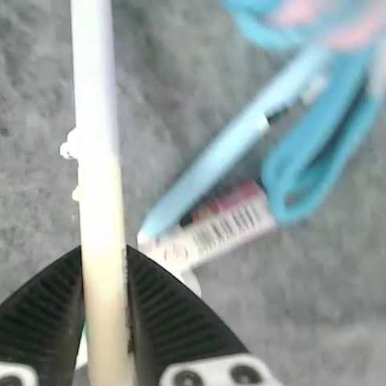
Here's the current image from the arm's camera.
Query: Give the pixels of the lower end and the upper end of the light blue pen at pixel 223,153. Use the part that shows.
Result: 139,242 and 322,45
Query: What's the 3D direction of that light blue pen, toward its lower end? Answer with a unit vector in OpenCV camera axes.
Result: (-0.66, 0.71, 0.25)
